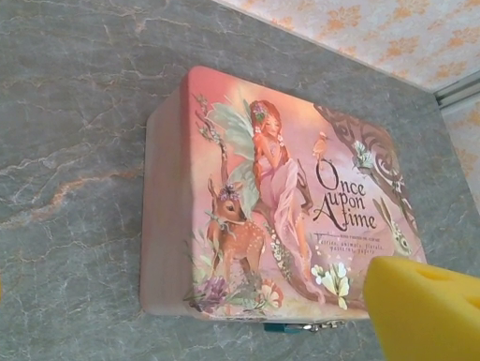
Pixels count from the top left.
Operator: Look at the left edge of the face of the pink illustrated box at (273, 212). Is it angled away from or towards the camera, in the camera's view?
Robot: towards
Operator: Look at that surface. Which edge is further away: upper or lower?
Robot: upper
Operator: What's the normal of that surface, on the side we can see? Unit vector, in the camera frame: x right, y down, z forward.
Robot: (0.60, -0.29, -0.74)
